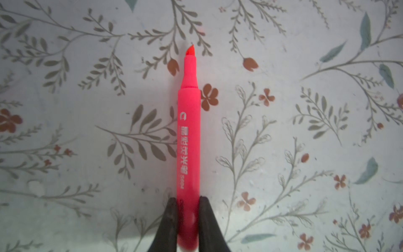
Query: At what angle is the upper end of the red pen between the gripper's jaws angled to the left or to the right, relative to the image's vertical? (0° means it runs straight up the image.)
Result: 1° right
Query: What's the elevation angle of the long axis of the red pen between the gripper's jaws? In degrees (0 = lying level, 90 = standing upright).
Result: 3°
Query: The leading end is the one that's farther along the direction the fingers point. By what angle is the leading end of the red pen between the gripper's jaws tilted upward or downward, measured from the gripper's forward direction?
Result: 63° up
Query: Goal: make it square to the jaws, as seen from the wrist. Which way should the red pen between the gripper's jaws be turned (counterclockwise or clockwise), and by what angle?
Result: Turn it 1° CCW
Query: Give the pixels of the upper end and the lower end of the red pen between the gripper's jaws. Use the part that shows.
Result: (190, 45) and (186, 250)
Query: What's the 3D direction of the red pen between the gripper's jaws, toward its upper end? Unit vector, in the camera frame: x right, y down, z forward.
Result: (0.02, -1.00, 0.01)
